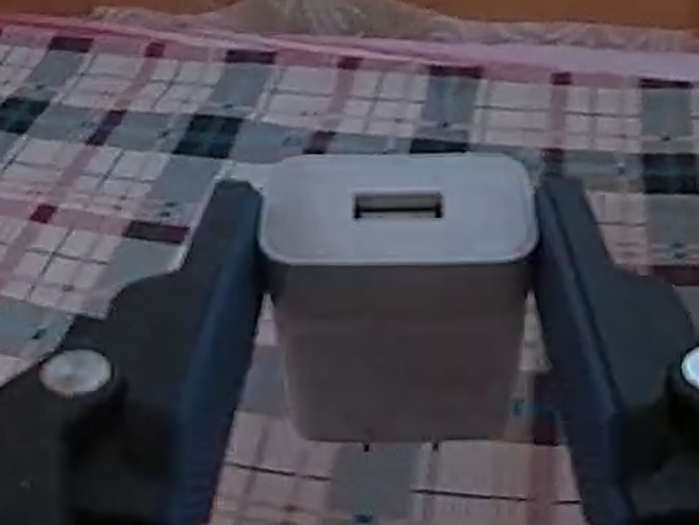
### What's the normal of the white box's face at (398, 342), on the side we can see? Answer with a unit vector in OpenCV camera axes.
(-0.05, 0.74, -0.67)

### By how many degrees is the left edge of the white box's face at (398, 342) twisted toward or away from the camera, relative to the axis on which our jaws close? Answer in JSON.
{"direction": "away", "degrees": 1}

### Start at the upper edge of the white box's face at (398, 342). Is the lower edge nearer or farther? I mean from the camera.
farther

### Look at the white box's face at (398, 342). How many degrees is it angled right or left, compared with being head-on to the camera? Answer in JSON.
{"direction": "none", "degrees": 0}

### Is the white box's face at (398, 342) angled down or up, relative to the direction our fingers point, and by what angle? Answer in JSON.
{"direction": "down", "degrees": 14}

